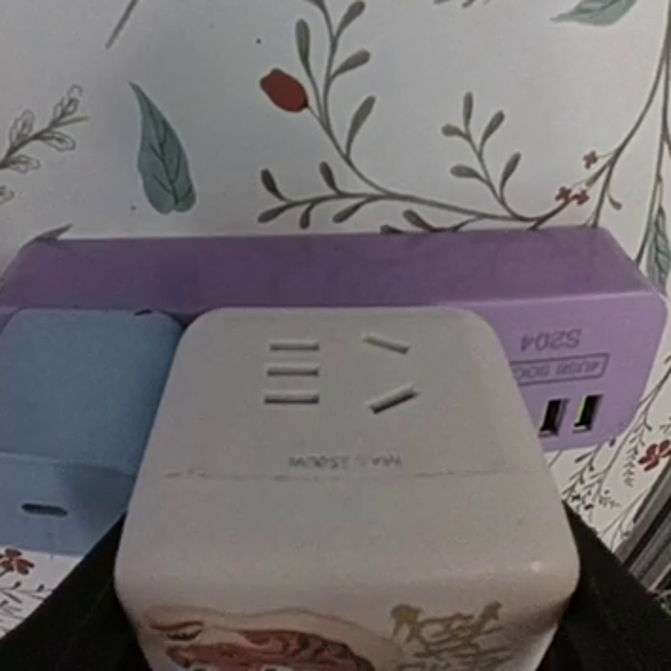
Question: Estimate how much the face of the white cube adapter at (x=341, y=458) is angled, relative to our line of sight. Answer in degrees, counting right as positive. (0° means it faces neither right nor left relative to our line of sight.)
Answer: 0

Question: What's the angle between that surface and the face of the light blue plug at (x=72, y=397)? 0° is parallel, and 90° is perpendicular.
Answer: 8°

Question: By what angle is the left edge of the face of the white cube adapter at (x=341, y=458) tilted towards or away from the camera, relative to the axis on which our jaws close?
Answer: 0°

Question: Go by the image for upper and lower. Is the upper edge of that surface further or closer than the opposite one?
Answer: further

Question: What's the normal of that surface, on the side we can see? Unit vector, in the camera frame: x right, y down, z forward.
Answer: x=0.00, y=-0.82, z=-0.57

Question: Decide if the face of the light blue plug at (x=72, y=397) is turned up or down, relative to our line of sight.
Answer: up

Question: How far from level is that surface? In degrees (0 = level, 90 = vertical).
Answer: 85°

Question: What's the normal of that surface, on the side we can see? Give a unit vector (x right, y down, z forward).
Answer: x=-0.04, y=-0.74, z=-0.67

